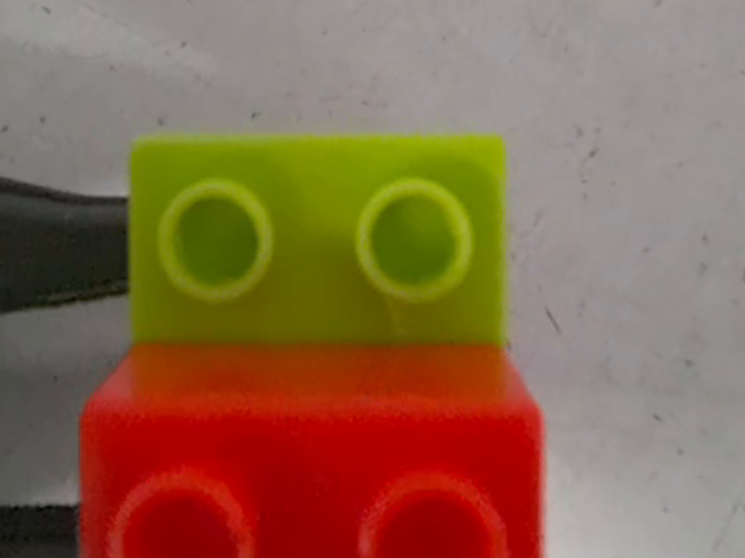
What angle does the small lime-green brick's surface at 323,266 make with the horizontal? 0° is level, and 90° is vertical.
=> 9 deg
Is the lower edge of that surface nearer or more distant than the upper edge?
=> more distant
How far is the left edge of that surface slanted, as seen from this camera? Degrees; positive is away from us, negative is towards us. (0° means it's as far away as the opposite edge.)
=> -1
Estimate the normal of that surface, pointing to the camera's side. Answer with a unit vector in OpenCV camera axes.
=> (0.05, 0.21, -0.98)
